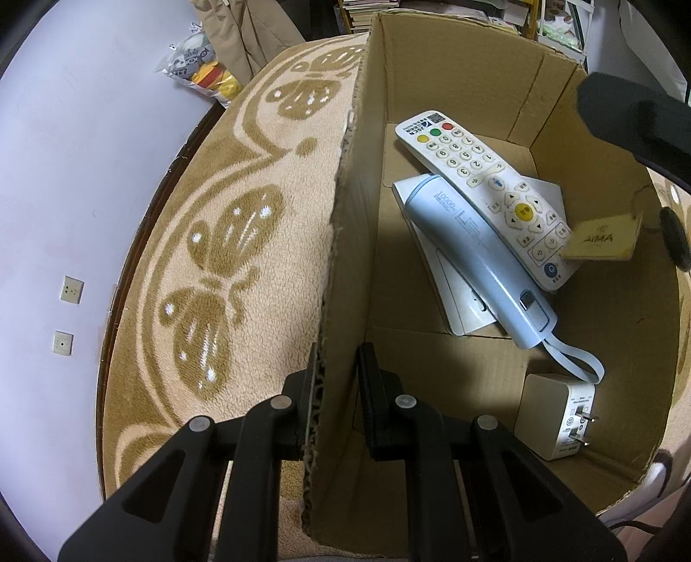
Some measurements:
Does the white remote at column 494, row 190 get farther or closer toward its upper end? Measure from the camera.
farther
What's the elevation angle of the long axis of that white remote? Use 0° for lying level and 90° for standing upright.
1°
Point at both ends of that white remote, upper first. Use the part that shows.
column 405, row 115 and column 567, row 280
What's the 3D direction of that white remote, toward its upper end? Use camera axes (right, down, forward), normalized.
[-0.47, -0.79, 0.40]
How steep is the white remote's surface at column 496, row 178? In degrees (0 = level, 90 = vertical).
2°
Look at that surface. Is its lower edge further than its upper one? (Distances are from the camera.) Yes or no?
no
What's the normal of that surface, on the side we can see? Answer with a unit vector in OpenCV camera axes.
[-0.26, -0.32, -0.91]
